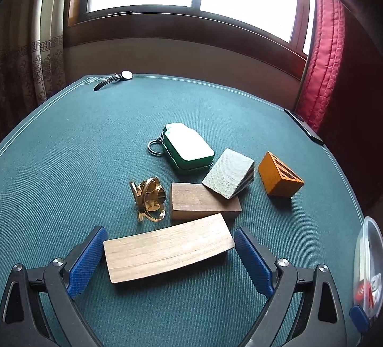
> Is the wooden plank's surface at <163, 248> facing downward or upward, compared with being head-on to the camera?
up
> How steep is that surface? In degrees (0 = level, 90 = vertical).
2°
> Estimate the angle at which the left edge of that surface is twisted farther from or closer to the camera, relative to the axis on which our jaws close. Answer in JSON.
{"direction": "closer", "degrees": 4}
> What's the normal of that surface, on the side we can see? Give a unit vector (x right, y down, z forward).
x=0.17, y=-0.67, z=-0.72
